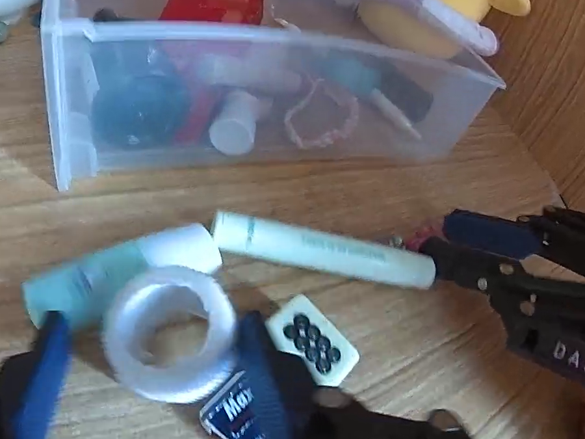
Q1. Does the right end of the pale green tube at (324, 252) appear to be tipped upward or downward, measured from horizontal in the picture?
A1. downward

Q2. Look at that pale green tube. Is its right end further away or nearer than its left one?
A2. further away

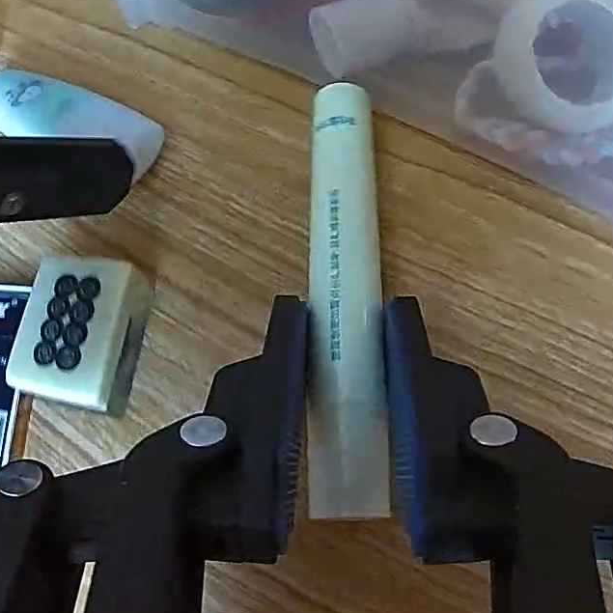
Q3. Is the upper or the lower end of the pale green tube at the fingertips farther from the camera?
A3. the upper end

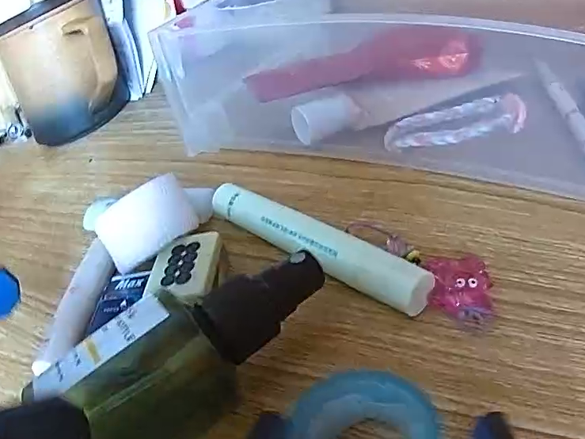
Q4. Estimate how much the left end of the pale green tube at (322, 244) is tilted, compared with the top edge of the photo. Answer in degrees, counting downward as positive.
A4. -26

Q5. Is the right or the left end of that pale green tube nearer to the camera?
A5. the right end

